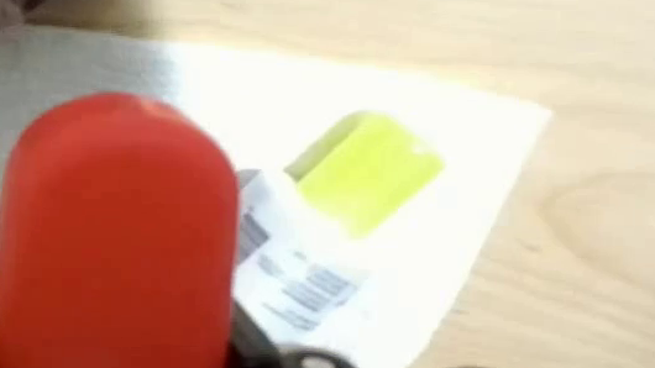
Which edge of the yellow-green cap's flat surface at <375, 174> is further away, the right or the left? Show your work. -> Normal (right, down, forward): x=0.15, y=-0.05, z=-0.99
Result: The right edge
